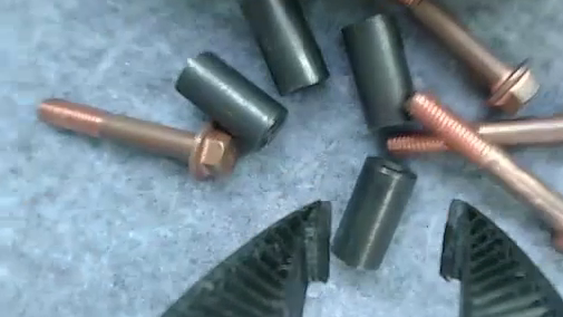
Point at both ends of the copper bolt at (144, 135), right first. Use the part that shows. (236, 160) and (38, 106)
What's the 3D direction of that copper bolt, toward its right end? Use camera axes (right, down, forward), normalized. (0.90, 0.25, -0.37)
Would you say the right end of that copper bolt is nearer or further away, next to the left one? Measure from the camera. Nearer.
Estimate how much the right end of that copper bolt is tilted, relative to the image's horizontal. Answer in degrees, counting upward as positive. -15
